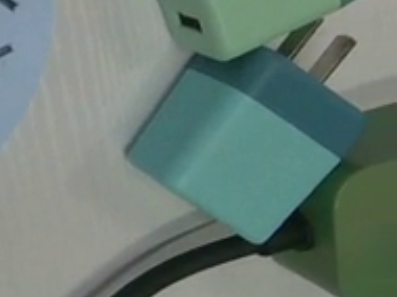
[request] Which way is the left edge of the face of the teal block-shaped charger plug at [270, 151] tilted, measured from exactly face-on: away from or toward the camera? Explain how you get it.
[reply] Normal (right, down, forward): (0.48, 0.36, -0.80)
Result: Toward
